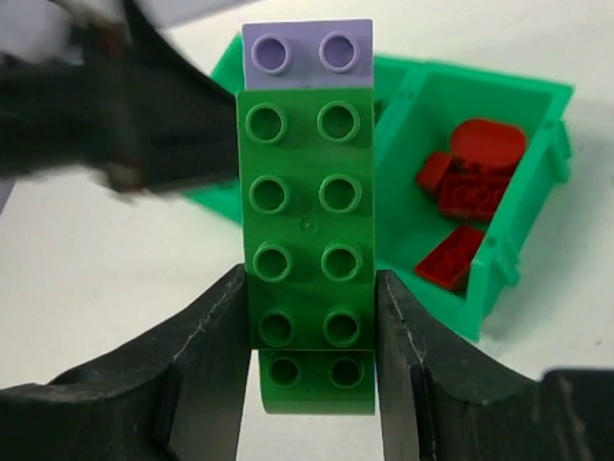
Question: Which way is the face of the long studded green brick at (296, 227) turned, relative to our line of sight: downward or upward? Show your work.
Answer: Normal (right, down, forward): [-0.07, 0.26, -0.96]
Result: down

